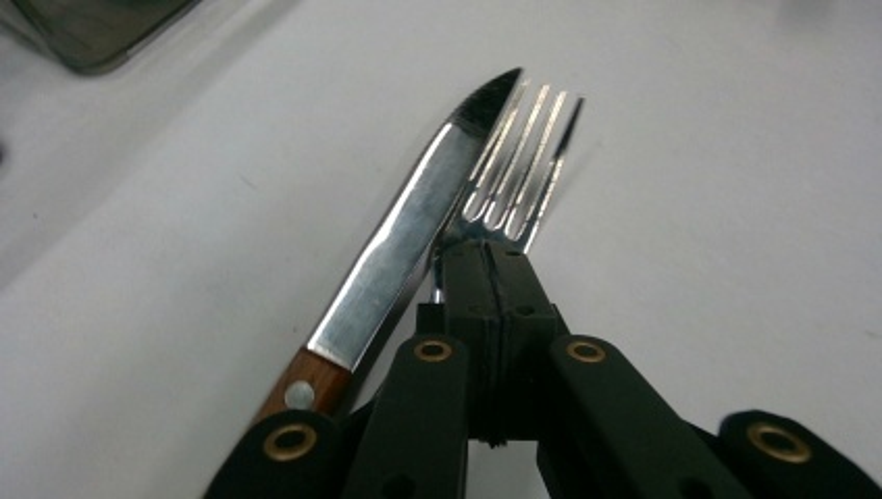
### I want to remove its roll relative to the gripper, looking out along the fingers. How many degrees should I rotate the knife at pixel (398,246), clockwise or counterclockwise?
turn it 33 degrees counterclockwise

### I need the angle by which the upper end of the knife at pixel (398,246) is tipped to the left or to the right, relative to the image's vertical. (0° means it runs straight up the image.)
30 degrees to the right

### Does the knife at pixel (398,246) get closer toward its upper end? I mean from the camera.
no

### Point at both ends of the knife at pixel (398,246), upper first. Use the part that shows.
(505,60) and (287,438)

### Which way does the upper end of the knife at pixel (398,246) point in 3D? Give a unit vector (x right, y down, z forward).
[0.44, -0.82, 0.37]

